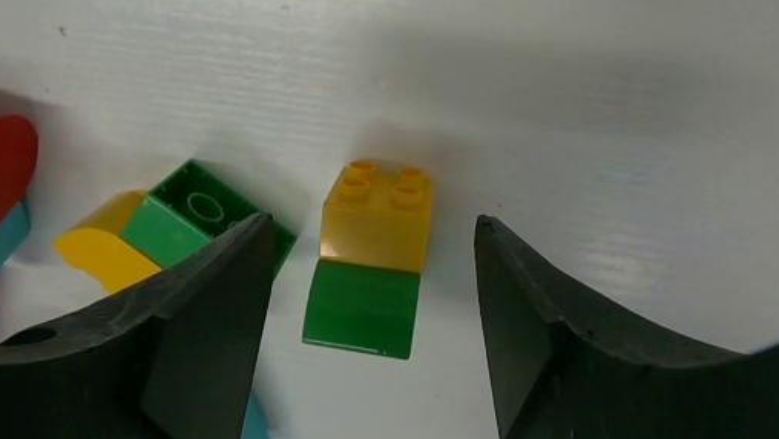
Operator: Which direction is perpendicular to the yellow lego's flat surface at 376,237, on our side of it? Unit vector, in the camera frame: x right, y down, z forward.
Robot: x=-0.08, y=0.36, z=-0.93
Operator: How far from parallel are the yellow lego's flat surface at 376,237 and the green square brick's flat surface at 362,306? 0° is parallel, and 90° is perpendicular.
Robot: 45°.
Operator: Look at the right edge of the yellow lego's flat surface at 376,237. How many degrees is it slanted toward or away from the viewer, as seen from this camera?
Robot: 6° toward.
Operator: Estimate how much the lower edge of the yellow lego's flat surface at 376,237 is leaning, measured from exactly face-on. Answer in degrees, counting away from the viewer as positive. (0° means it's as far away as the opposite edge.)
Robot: 23
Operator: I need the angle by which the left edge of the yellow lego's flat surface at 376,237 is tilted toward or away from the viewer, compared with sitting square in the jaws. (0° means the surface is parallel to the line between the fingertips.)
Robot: 4° away.
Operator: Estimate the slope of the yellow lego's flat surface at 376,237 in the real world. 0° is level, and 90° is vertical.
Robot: 4°.
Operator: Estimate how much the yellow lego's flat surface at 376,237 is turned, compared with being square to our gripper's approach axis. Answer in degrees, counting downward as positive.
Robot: -35
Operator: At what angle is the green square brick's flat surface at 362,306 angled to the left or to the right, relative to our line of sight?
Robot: 1° right.
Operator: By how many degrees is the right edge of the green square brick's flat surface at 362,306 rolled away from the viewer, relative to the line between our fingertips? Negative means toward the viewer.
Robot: 4
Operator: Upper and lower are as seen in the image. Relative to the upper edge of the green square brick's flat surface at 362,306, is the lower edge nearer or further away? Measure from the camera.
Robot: Nearer.
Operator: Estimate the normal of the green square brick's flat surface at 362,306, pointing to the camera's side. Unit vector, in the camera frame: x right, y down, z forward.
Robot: x=0.06, y=-0.39, z=-0.92
